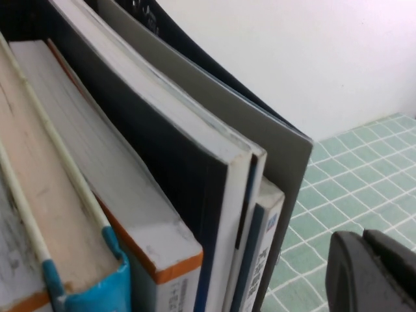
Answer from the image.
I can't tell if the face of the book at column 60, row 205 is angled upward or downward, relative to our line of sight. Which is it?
Upward.

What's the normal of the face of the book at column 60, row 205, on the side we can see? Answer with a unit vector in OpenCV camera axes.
(0.20, -0.81, -0.55)

